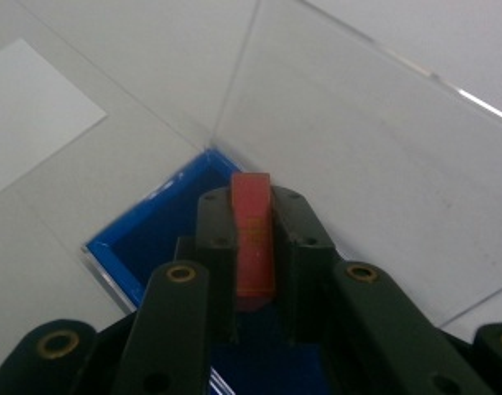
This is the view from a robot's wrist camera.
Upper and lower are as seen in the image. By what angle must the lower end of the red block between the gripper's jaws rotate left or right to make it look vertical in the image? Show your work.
Ends: lower <259, 310>; upper <251, 172>
Result: Turn it left by 3 degrees
